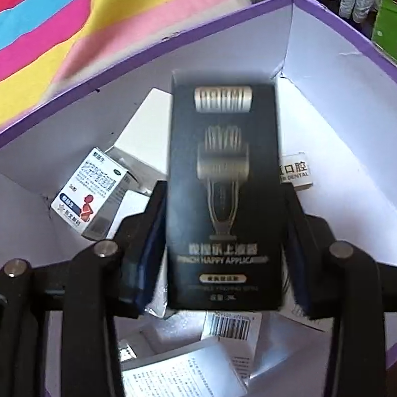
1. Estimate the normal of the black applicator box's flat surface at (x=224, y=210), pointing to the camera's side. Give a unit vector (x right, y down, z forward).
(-0.14, -0.06, -0.99)
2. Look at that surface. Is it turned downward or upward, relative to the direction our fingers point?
Up.
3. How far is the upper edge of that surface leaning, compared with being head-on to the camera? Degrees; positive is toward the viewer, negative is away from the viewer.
-1
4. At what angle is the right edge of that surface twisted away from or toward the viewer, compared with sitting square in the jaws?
3 degrees toward.
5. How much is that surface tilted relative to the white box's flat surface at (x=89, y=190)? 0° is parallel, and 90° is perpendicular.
10 degrees.
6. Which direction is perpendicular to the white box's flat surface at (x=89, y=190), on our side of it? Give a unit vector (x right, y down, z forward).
(-0.12, -0.24, -0.96)
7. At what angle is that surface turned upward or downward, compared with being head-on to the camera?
17 degrees up.
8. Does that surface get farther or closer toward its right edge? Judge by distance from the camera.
Closer.
